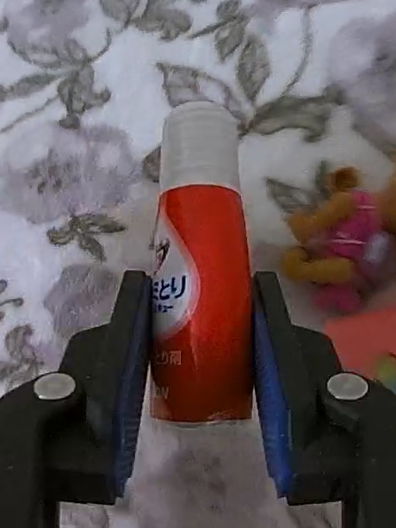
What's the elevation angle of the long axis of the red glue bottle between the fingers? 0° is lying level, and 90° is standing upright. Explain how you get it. Ends: upper 198,102; lower 206,423
Axis, lower to upper (right, down, forward): (-0.02, -0.96, 0.28)
Up: (-0.21, -0.27, -0.94)
Result: 0°.
